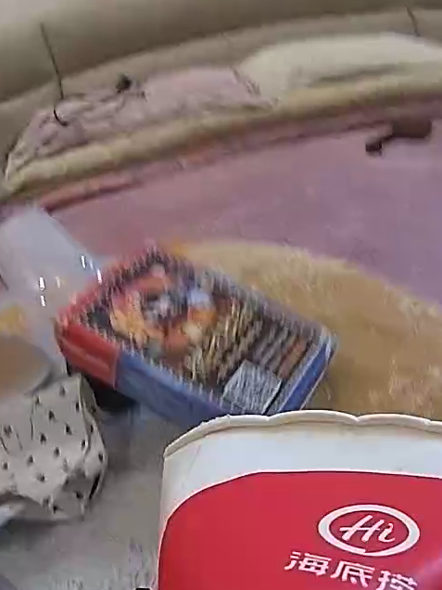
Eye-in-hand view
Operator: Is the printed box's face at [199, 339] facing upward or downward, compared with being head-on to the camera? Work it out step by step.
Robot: Normal (right, down, forward): (0.18, -0.66, -0.73)
Result: Upward.
